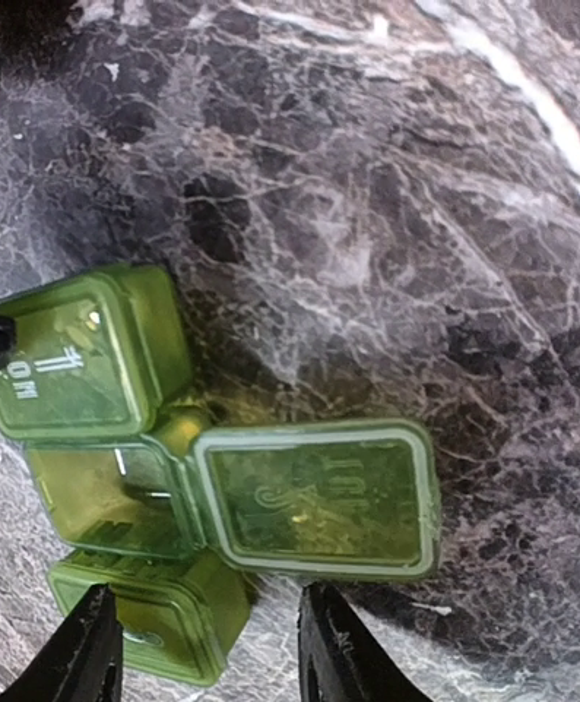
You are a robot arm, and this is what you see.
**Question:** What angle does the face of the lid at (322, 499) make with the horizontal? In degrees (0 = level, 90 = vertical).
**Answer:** 4°

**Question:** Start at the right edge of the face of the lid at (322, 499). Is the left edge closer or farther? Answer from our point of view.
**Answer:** farther

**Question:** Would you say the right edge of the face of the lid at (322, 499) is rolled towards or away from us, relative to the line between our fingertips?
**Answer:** towards

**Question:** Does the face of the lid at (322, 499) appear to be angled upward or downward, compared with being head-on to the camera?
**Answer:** down

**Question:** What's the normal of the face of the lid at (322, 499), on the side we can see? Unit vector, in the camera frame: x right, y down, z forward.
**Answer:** (-0.33, 0.21, -0.92)

